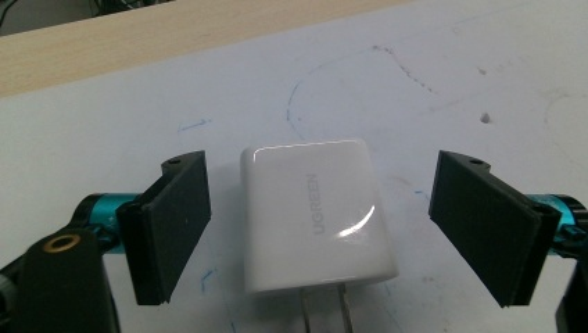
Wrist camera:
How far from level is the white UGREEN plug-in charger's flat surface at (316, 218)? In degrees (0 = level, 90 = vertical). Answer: 1°
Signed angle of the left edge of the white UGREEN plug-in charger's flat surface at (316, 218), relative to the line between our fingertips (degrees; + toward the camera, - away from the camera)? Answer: 3
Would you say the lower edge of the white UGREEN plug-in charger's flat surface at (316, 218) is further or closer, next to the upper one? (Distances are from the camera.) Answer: closer
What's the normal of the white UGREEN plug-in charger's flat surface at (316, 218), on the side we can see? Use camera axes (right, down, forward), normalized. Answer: [0.05, -0.46, -0.89]
